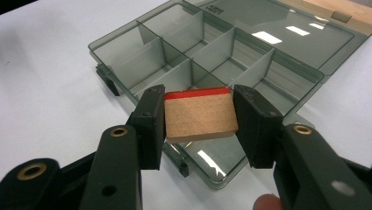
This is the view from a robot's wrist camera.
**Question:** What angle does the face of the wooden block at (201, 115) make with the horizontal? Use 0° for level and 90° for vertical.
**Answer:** 14 deg

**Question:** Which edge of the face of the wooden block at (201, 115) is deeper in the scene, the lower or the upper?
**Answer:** Upper

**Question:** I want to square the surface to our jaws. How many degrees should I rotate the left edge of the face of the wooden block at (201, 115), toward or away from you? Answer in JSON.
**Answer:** {"turn": "toward", "degrees": 1}

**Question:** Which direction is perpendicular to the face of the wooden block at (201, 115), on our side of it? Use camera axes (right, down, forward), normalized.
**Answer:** (0.00, -0.34, -0.94)

